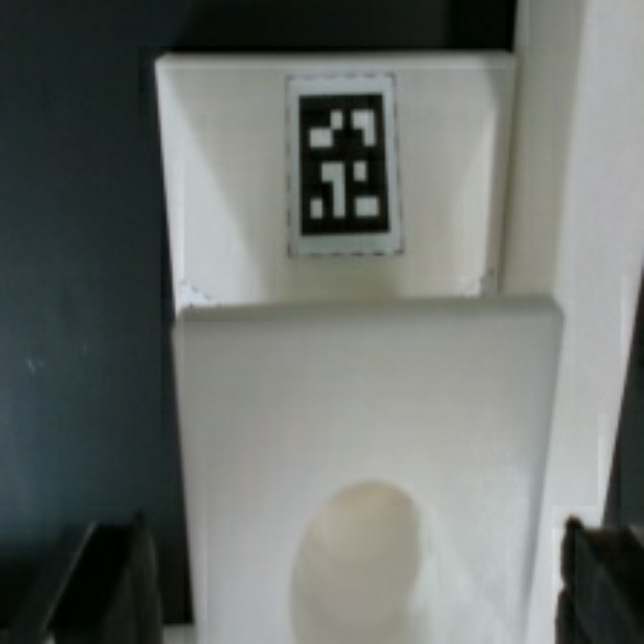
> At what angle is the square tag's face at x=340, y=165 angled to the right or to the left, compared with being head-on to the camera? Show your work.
Normal (right, down, forward): [0.08, 0.15, -0.99]
Result: To the right by 7°.
